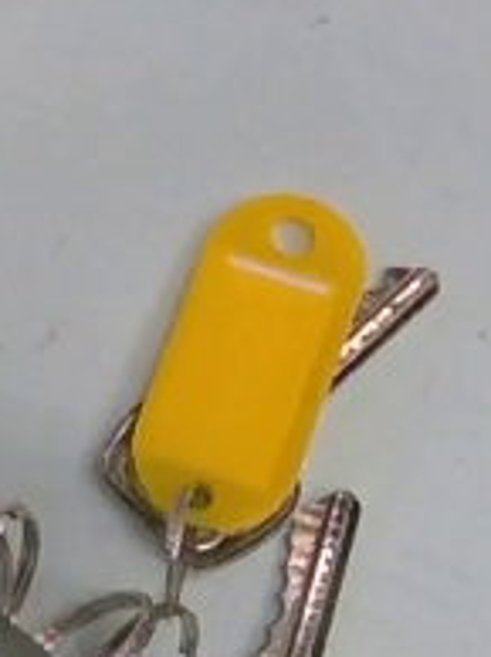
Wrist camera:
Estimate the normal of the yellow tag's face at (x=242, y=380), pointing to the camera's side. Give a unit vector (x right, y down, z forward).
(0.12, -0.35, -0.93)

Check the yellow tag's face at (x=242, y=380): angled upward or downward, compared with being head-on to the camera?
upward

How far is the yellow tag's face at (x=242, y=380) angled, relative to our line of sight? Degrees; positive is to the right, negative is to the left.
7

